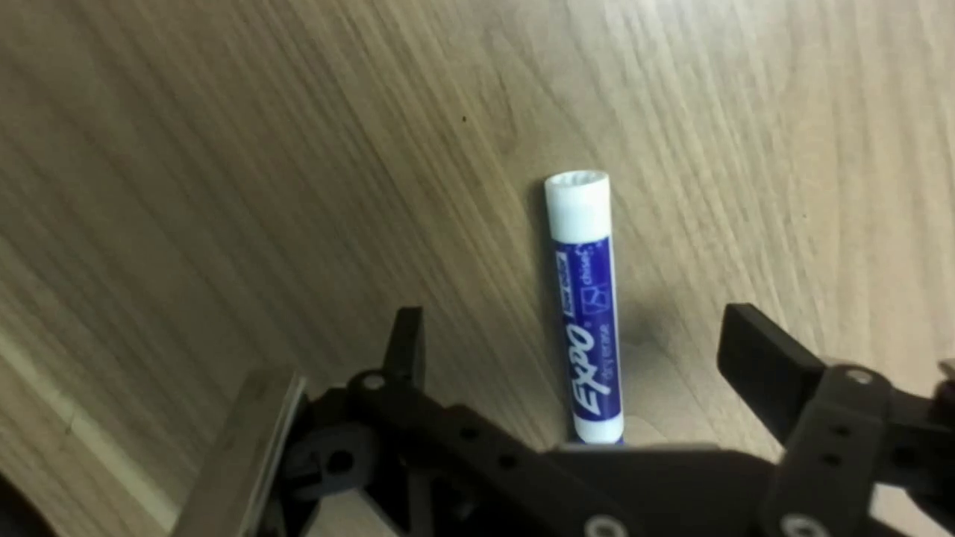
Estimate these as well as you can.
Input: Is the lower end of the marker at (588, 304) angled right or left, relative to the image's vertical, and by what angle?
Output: right by 5°
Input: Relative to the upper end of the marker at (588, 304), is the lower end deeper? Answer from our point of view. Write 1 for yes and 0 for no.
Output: 1
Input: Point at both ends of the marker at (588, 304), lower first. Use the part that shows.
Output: (599, 443) and (577, 170)
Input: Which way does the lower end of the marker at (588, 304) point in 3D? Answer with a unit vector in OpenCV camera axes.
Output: (0.16, 0.89, 0.44)
